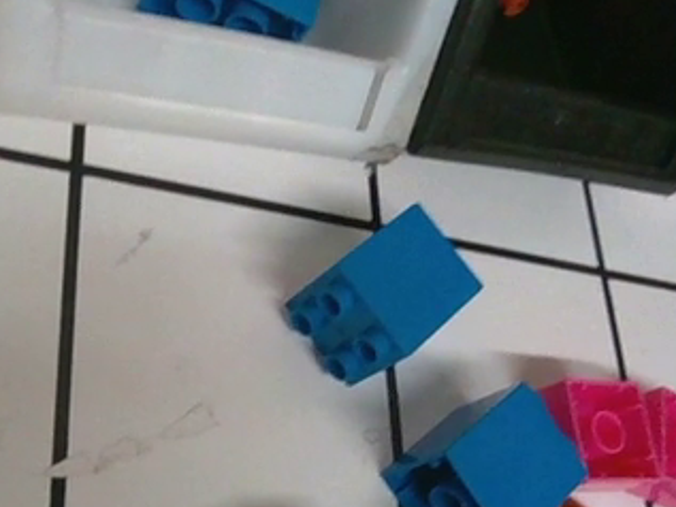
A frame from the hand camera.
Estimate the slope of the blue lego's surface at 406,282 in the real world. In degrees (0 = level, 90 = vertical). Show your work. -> Normal (right, down, forward): [0.49, -0.40, -0.78]
Up: [0.50, -0.40, -0.77]
Result: 1 deg
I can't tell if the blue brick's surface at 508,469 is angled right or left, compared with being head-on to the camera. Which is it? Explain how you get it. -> Normal (right, down, forward): [0.49, -0.41, -0.77]
Result: Right
